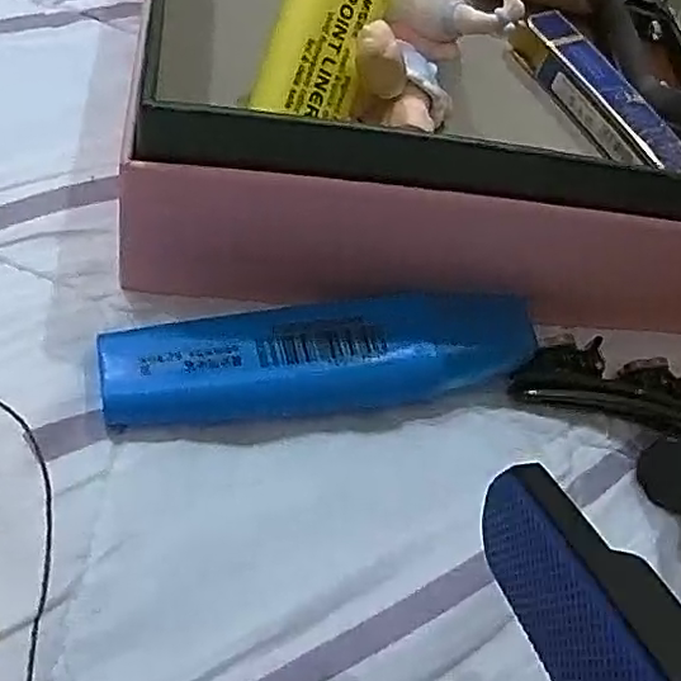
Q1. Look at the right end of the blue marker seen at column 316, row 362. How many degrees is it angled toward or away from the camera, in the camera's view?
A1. 17° away

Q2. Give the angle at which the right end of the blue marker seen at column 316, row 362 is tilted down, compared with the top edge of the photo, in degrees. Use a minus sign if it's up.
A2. -7

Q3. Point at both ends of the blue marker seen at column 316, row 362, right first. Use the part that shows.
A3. column 534, row 330 and column 96, row 387

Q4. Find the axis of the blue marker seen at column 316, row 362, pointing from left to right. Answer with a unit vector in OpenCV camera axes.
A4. x=0.95, y=-0.12, z=0.30

